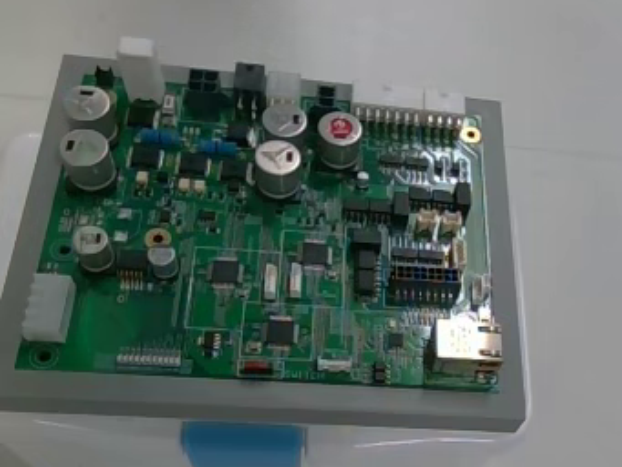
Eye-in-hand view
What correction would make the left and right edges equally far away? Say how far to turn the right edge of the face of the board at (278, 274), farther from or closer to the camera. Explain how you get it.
Normal (right, down, forward): x=0.01, y=-0.60, z=-0.80
Result: turn it 2 degrees farther from the camera

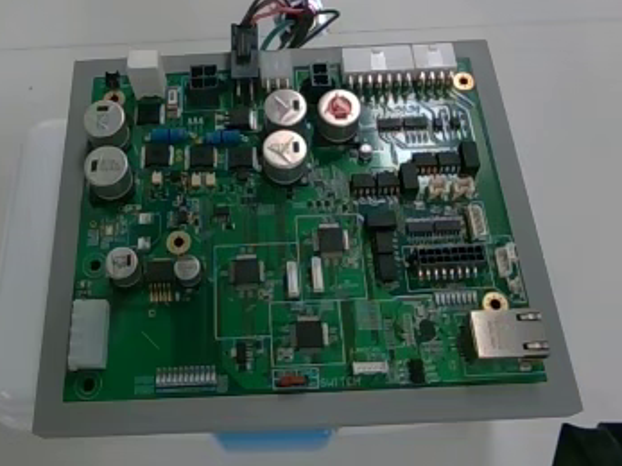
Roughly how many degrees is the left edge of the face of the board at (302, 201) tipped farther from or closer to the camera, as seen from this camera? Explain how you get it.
Normal (right, down, forward): x=0.02, y=-0.36, z=-0.93
Result: 1 degree closer

